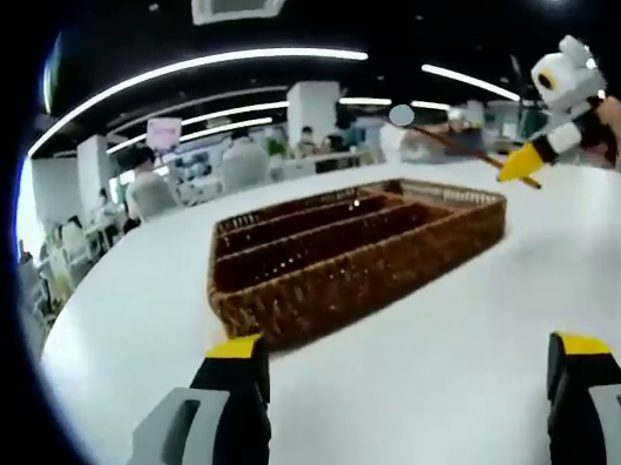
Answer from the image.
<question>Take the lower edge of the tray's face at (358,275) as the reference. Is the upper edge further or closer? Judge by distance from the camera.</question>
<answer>closer</answer>
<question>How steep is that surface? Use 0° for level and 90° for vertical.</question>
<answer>85°</answer>
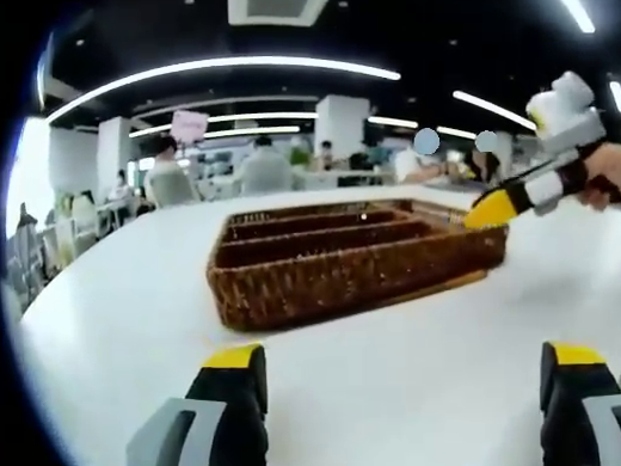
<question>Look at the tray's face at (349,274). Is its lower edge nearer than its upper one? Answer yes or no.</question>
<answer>no</answer>
